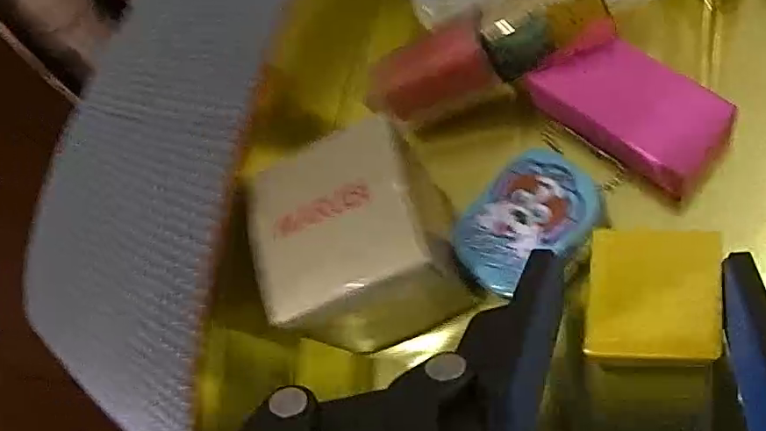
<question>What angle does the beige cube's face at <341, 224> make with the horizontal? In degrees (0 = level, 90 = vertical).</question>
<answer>5°.</answer>
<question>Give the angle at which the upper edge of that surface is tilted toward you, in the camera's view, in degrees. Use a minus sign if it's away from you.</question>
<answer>-19</answer>
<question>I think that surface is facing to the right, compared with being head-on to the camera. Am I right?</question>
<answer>No.</answer>
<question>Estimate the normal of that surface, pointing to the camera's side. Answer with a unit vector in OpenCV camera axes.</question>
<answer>x=-0.39, y=-0.30, z=-0.87</answer>
